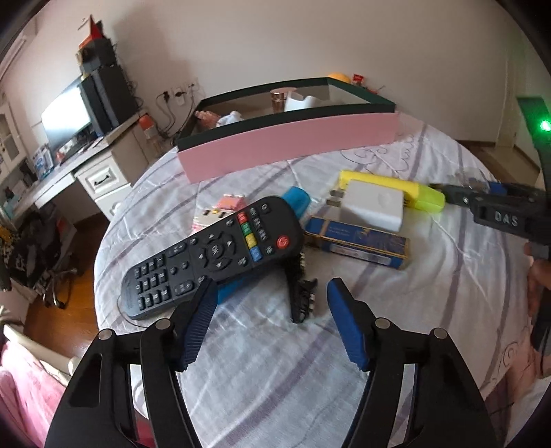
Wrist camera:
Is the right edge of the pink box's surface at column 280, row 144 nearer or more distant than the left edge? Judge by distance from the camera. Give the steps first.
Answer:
Normal (right, down, forward): [0.17, 0.66, -0.73]
Result: more distant
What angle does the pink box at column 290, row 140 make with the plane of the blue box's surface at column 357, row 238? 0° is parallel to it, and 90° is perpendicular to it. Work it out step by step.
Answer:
Ends: right column 400, row 127; left column 181, row 169
Axis, left to right (right, down, forward): [0.97, -0.23, 0.01]
Other normal: [-0.13, -0.69, -0.71]
Result: 2°
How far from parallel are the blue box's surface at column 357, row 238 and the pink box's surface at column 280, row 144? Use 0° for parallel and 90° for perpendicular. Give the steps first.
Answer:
Normal (right, down, forward): [-0.13, -0.69, -0.71]
Other normal: [0.17, 0.66, -0.73]
Result: 88°
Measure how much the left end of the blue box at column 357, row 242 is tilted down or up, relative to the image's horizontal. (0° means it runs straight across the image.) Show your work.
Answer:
Ends: left column 305, row 228; right column 408, row 256
Result: 15° up
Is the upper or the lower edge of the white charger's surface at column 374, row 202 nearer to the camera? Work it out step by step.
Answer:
Normal (right, down, forward): [-0.17, -0.66, -0.73]
Result: the lower edge
